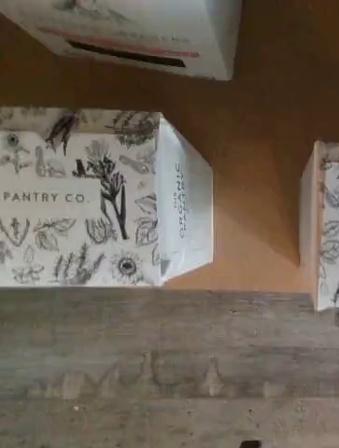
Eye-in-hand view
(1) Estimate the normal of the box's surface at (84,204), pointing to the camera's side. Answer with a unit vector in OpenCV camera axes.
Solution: x=-0.21, y=0.08, z=-0.98
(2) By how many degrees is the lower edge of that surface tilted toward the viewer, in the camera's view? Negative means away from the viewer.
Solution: -3
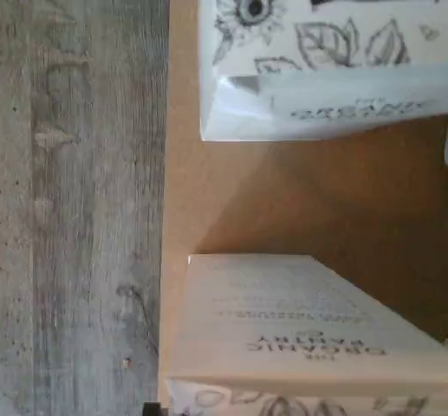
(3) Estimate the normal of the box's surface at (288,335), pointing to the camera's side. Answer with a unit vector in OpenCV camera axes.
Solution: x=0.00, y=-1.00, z=-0.05
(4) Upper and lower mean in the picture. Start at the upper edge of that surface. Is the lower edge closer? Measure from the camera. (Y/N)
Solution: Y
